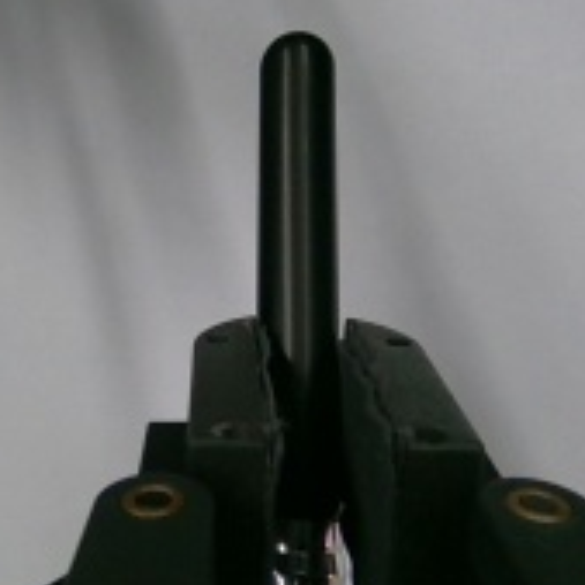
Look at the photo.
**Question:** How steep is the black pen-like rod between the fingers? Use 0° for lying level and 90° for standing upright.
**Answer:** 11°

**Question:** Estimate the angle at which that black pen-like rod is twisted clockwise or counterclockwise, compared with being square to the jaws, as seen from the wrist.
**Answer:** 0°

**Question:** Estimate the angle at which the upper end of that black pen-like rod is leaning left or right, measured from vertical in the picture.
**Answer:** left by 2°

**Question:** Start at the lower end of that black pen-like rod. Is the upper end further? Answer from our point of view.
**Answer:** yes

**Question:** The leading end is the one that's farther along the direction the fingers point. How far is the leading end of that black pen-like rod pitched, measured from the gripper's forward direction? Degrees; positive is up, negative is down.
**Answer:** 59

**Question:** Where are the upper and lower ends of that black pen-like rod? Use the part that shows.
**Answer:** 295,35 and 309,517

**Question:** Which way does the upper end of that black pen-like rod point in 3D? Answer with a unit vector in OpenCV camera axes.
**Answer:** [-0.03, -0.96, 0.27]

